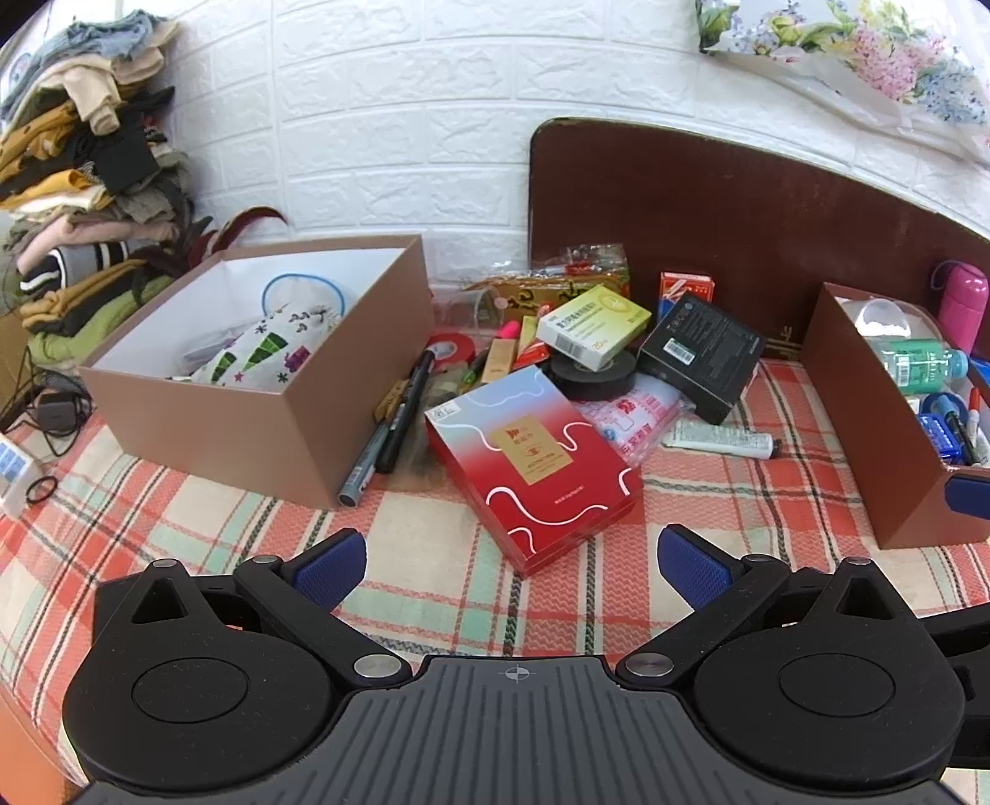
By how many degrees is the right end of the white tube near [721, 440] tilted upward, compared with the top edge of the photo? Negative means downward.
-9

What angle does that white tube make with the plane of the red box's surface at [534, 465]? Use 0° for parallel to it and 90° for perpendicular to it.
12°

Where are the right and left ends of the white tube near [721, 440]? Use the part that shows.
[779, 450] and [662, 430]

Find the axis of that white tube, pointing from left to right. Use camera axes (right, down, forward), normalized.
x=0.92, y=0.14, z=-0.37

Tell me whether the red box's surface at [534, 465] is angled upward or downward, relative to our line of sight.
upward

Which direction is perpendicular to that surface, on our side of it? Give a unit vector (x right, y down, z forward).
x=0.02, y=-0.65, z=-0.76

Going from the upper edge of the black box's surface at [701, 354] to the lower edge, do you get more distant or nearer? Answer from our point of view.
nearer

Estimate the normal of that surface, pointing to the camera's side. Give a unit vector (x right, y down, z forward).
x=-0.10, y=-0.49, z=-0.87

